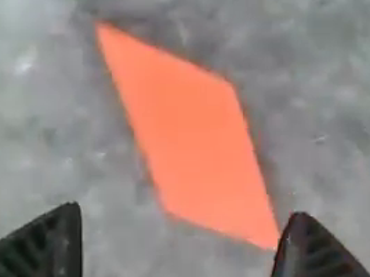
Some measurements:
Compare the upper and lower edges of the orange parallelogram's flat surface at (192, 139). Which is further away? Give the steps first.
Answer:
Normal (right, down, forward): [0.20, 0.34, -0.92]
Result: the lower edge
